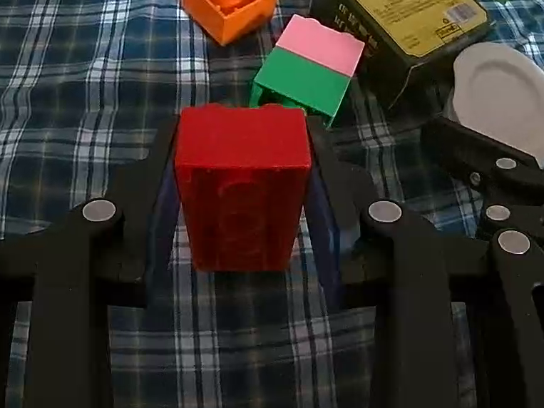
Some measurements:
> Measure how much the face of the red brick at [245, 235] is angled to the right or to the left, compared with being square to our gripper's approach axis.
left by 1°
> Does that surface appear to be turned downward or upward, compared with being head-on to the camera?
down
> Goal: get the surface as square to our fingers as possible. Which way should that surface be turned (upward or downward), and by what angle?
turn it up by 18°
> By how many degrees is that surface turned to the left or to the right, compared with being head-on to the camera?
right by 1°
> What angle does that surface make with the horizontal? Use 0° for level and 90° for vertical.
77°
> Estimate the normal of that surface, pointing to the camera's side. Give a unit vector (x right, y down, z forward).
(0.05, 0.85, -0.53)
